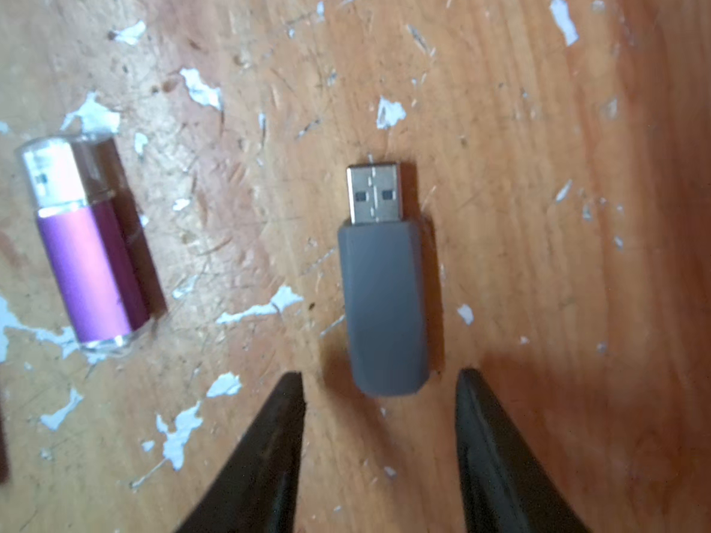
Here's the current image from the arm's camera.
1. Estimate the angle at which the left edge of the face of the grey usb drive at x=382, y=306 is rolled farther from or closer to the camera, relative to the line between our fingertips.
1 degree closer to the camera
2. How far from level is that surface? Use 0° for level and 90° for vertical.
3 degrees
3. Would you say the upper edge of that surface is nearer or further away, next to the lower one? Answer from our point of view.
Nearer
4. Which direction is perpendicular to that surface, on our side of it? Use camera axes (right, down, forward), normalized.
x=-0.05, y=0.37, z=-0.93
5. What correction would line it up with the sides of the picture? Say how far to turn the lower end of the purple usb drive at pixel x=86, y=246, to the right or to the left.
Turn it 19 degrees to the left
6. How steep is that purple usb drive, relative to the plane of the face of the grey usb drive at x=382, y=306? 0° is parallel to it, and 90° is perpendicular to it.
2 degrees
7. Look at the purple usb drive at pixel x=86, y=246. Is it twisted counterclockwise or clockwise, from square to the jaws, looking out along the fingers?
Counterclockwise
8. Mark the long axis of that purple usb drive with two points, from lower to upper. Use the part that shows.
x=122, y=352 and x=49, y=136
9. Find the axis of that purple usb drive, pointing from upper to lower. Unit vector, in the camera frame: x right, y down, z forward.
x=0.27, y=0.91, z=0.31
